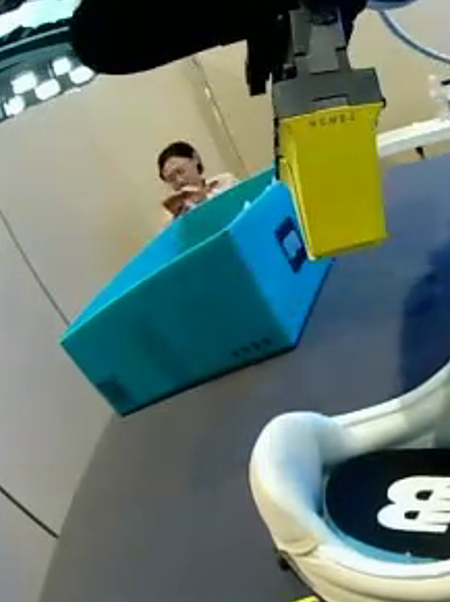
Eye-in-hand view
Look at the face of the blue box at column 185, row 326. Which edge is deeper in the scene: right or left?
Left
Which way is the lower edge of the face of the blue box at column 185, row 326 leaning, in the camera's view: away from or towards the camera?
Away
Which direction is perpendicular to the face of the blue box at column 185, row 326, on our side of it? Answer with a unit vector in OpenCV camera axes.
x=-0.34, y=0.53, z=-0.77
